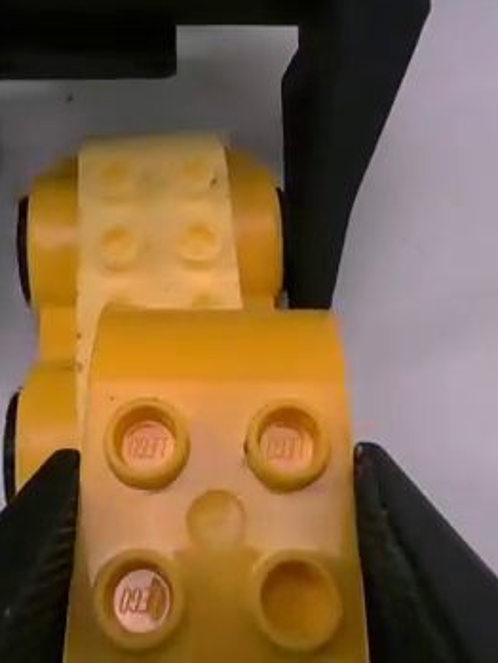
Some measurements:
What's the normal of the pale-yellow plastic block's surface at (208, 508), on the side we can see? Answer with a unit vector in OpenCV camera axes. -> [0.07, -0.35, -0.94]
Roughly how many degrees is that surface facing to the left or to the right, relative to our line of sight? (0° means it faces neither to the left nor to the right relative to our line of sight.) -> Right by 1 degree.
